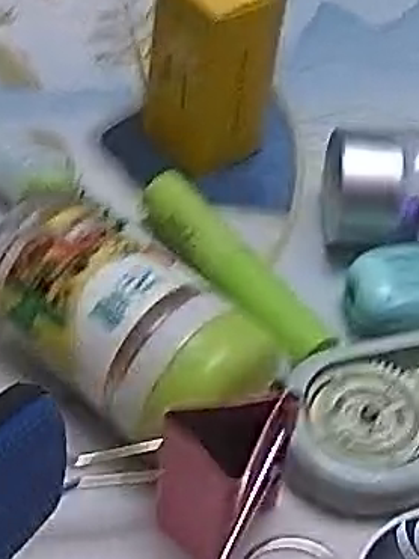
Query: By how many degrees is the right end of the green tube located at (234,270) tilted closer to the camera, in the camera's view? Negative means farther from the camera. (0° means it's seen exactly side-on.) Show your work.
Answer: Ends: right (321,354); left (148,184)
Axis, left to right (right, down, forward): (0.62, 0.62, -0.49)
Result: 29
